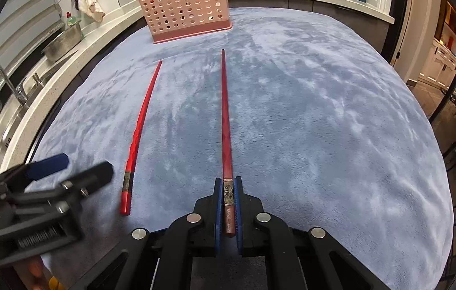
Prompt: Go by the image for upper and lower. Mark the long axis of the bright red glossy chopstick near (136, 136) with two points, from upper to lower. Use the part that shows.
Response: (161, 60) and (124, 215)

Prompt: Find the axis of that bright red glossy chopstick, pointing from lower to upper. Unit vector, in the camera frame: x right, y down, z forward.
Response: x=-0.12, y=-0.81, z=0.57

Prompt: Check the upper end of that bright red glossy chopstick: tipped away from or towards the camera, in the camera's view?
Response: away from the camera

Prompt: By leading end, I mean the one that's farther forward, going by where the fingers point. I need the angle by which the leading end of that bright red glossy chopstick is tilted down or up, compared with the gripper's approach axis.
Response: 38 degrees up

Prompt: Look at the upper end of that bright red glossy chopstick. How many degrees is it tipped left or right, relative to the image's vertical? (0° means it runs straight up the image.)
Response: 13 degrees right

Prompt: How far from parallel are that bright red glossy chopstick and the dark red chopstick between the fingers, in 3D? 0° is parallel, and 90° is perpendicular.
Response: 5 degrees

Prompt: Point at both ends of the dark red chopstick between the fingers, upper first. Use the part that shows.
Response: (223, 49) and (230, 236)

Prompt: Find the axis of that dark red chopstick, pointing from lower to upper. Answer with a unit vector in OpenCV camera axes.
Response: x=-0.04, y=-0.82, z=0.58

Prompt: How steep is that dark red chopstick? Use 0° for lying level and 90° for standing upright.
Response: 2 degrees

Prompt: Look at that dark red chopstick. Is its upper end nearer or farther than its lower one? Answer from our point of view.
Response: farther

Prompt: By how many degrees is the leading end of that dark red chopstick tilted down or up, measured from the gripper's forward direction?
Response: 38 degrees up

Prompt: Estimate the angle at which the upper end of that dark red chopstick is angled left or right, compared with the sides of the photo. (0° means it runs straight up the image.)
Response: 2 degrees left

